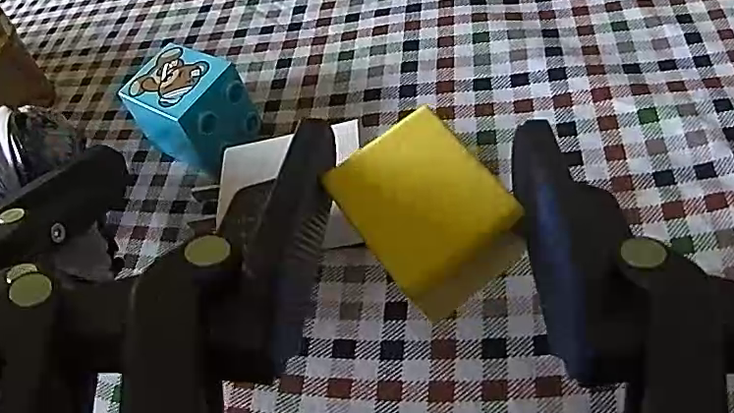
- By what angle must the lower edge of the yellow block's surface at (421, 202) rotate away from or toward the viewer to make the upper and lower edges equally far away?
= Turn it 21° away from the viewer
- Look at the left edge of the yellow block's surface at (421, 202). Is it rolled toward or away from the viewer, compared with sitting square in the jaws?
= Away from the viewer
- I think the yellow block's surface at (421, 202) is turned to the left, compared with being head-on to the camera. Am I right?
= Yes
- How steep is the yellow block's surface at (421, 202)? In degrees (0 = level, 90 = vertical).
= 13°
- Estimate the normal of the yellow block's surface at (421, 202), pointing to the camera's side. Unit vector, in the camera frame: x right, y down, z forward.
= [-0.23, -0.35, -0.91]
